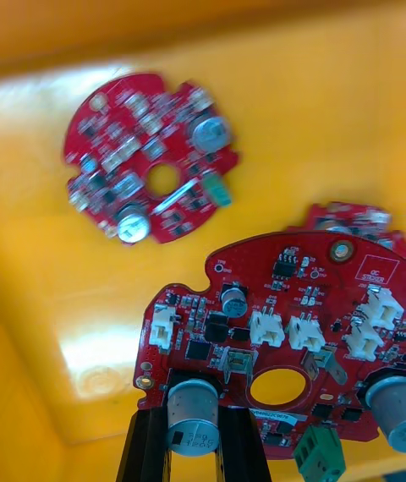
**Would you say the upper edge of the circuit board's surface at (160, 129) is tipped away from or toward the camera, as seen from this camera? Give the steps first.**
Normal (right, down, forward): (0.22, 0.45, -0.87)
Result: toward

